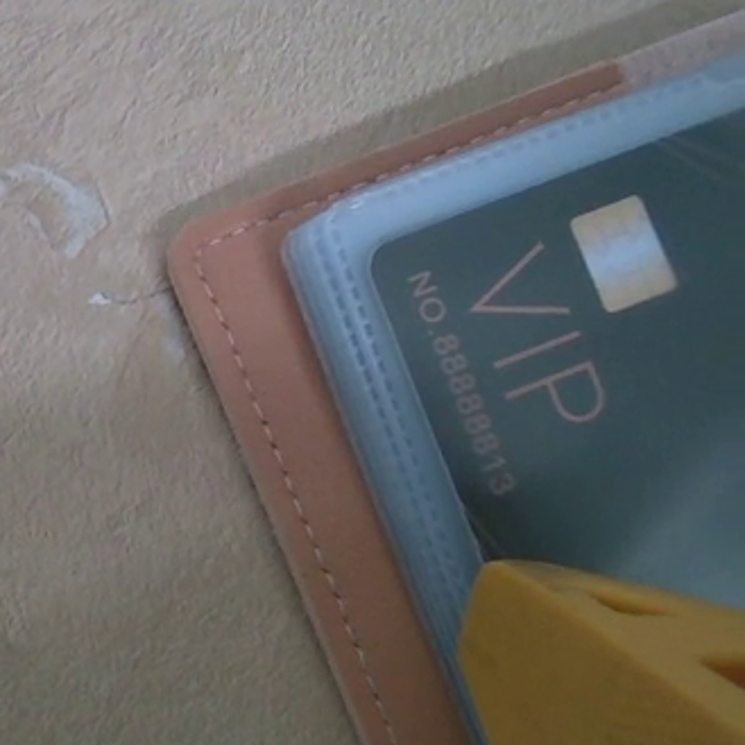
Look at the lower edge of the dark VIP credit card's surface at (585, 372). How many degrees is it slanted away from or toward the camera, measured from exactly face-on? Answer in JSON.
{"direction": "toward", "degrees": 5}

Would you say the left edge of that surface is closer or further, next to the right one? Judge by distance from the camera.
Closer.

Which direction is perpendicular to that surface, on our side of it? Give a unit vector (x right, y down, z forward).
x=0.42, y=-0.07, z=-0.91

